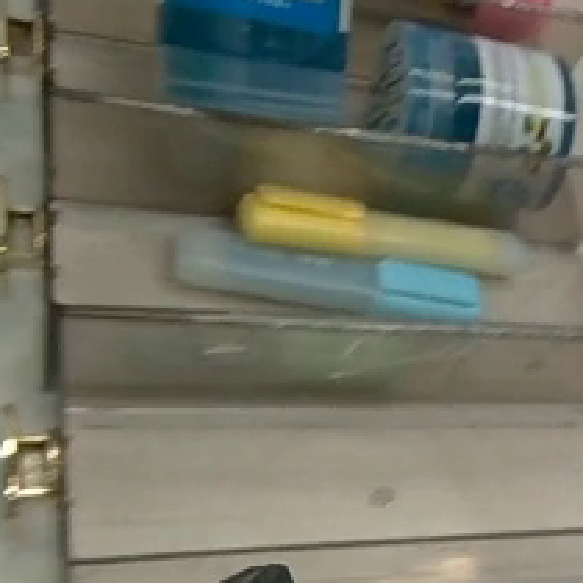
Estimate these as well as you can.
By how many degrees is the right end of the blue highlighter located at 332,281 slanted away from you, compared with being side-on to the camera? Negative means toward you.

3

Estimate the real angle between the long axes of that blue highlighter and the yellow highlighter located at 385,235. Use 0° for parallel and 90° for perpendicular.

16 degrees

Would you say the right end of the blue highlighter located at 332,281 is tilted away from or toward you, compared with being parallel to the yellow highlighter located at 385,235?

toward

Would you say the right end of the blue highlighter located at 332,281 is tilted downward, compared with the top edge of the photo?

yes

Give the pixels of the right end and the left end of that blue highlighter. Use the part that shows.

482,305 and 172,257

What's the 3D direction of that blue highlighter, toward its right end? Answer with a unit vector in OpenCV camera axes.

x=0.99, y=0.13, z=0.02

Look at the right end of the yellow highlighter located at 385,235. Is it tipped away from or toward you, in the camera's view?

away

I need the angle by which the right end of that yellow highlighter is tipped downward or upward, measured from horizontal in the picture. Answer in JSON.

{"direction": "down", "degrees": 9}

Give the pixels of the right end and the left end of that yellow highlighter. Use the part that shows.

526,259 and 237,210

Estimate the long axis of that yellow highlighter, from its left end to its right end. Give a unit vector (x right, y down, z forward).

x=0.95, y=0.11, z=0.31

